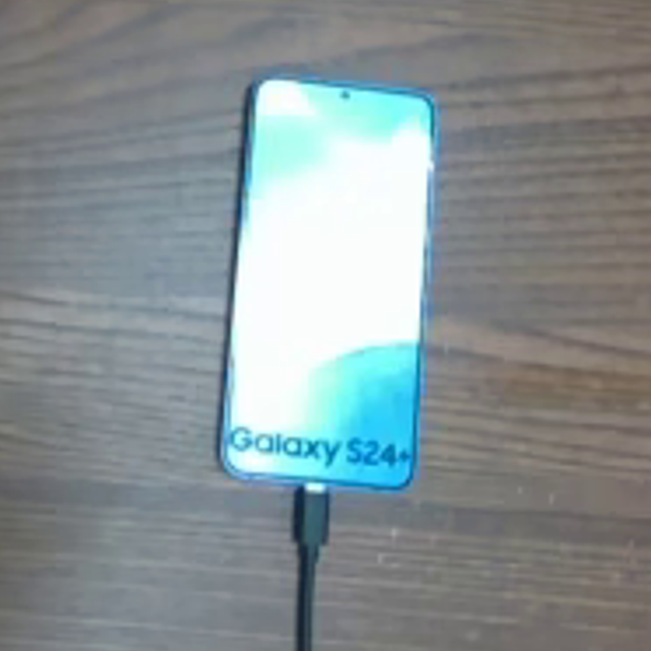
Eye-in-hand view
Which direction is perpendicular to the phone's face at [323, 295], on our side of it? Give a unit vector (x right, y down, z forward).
x=0.26, y=-0.03, z=-0.97
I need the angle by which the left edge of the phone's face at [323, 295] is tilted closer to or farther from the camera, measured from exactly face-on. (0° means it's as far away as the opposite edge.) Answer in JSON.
{"direction": "closer", "degrees": 15}
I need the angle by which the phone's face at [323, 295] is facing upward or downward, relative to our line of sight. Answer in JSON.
{"direction": "up", "degrees": 3}
